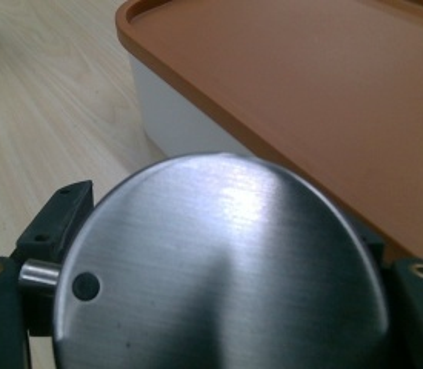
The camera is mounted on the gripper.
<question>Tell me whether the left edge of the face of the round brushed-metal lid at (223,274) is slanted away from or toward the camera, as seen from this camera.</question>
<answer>toward</answer>
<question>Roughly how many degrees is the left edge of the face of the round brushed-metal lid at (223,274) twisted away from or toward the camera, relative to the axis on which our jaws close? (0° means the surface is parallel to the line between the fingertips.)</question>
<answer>1° away</answer>
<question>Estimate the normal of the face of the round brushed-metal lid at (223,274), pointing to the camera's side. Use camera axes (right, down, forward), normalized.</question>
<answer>[0.14, -0.37, -0.92]</answer>
